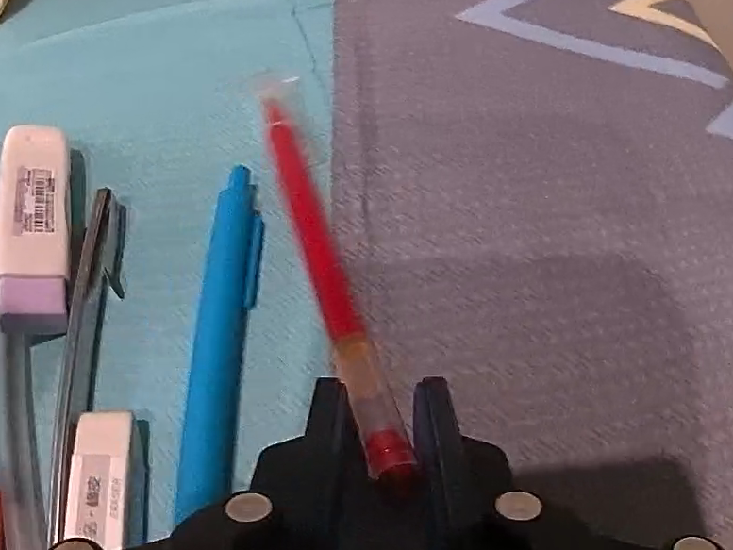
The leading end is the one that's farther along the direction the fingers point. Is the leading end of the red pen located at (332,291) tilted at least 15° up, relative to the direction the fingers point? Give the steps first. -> Ends: upper (266,95); lower (402,484)
Axis, lower to upper (right, down, forward): [-0.31, -0.77, 0.55]
Fingers: [0.02, -0.30, 0.95]
Result: yes
